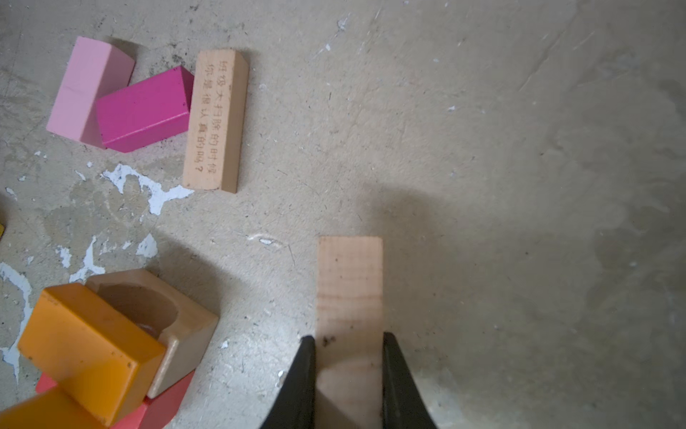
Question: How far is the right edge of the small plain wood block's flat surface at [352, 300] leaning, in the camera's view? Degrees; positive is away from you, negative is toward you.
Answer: 0

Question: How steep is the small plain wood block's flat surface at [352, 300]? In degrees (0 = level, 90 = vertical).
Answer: 8 deg

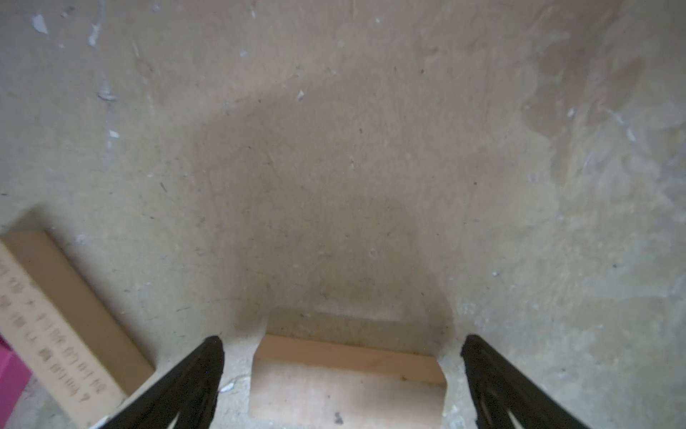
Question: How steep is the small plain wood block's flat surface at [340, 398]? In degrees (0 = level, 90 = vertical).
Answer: 2 deg

